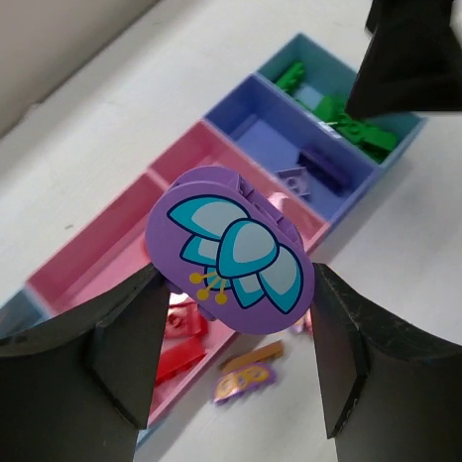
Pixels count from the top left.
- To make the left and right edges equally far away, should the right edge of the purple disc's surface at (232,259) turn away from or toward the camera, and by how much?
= turn it away from the camera by 2°
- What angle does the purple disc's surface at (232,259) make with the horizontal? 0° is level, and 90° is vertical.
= 37°
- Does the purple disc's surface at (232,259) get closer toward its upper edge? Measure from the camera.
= yes
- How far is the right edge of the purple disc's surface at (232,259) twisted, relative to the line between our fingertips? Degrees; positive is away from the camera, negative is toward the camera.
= 1
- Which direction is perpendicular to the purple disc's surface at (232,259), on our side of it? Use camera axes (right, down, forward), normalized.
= x=-0.04, y=0.33, z=-0.94
